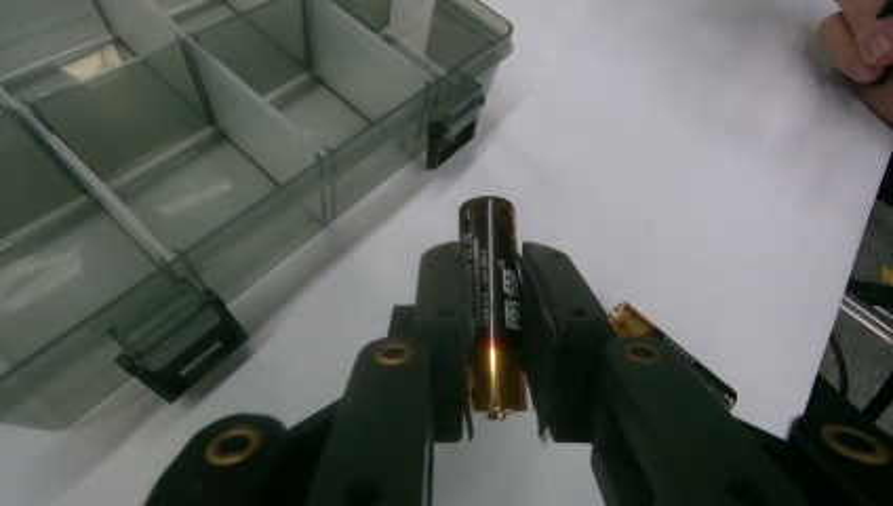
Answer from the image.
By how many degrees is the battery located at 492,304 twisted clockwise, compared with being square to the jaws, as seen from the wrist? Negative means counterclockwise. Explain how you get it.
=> Ends: upper 485,196; lower 500,418
Axis, lower to upper (right, down, forward): [-0.03, -0.94, 0.34]
Fingers: [0.00, -0.30, 0.95]
Result: -2
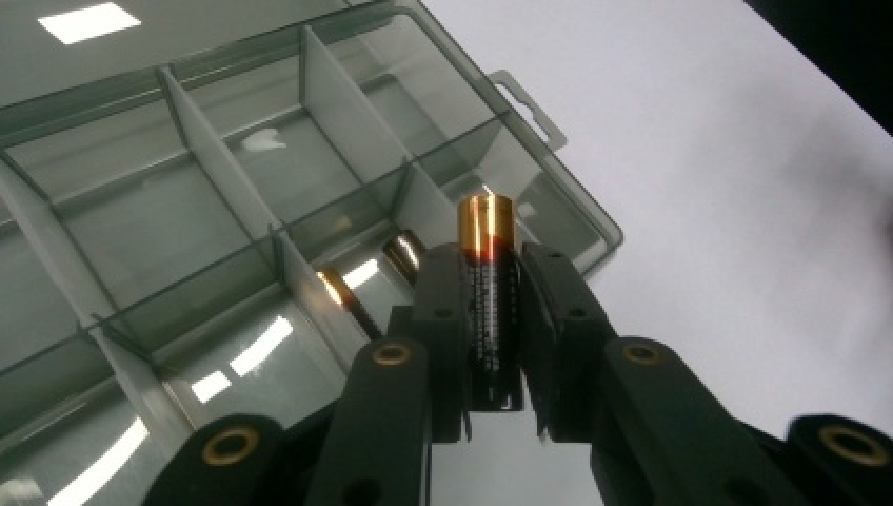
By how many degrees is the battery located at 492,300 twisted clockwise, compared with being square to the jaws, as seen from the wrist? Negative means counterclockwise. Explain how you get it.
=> Ends: upper 485,195; lower 500,410
Axis, lower to upper (right, down, forward): [-0.06, -0.99, 0.12]
Fingers: [0.00, -0.30, 0.95]
Result: -4
